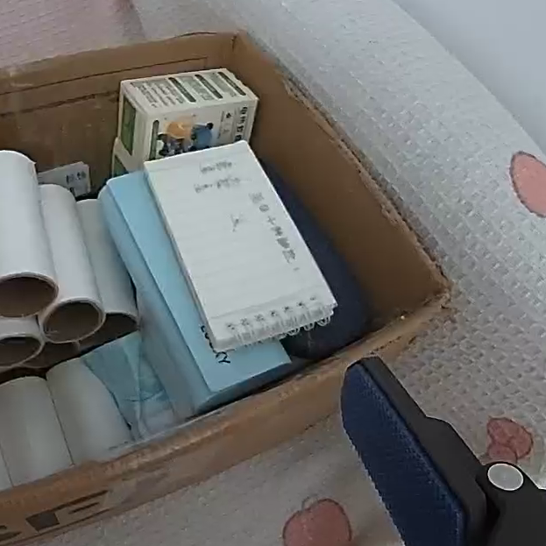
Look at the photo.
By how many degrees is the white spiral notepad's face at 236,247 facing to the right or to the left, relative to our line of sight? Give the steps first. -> Normal (right, down, forward): x=0.19, y=-0.53, z=-0.83
Result: to the right by 9 degrees
